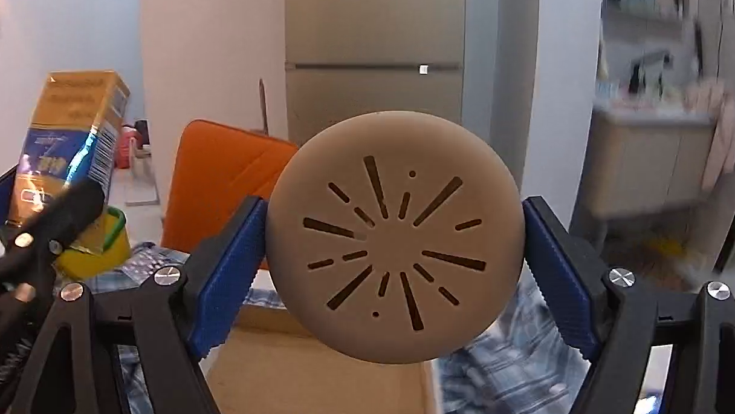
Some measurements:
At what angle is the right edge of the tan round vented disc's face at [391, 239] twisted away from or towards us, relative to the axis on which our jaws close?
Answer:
2° towards
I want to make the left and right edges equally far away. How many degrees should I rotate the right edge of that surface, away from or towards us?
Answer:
turn it 2° away from us
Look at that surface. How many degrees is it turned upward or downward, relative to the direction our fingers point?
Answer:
29° up
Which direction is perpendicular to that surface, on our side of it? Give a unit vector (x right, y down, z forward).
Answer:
(-0.11, 0.05, -0.99)
